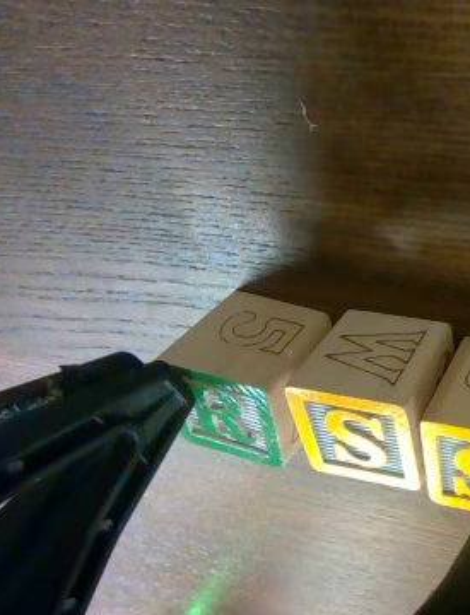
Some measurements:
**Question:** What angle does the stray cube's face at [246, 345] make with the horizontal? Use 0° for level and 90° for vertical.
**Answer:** 87 degrees

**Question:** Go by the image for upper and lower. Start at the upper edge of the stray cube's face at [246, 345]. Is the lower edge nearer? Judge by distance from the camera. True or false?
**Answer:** True

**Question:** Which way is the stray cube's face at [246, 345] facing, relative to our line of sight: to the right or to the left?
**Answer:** Left

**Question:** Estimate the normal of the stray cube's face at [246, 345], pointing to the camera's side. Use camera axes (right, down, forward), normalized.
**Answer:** x=-0.25, y=-0.77, z=-0.59

